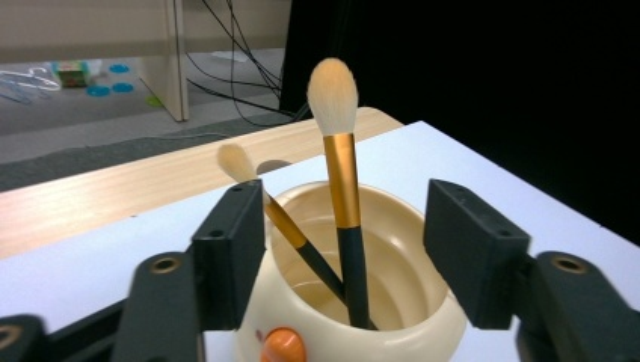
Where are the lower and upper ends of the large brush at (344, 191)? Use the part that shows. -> (359, 328) and (329, 57)
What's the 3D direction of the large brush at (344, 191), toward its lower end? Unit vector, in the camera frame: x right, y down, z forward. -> [0.12, 0.99, 0.07]
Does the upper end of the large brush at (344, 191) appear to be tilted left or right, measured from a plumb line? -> Left.
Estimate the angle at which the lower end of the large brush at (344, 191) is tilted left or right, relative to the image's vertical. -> 6° right.
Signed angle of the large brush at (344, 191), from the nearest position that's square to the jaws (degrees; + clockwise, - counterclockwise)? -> -7
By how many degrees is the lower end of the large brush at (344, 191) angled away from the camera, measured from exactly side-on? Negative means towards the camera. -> 8
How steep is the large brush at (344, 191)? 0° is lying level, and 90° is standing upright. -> 51°.
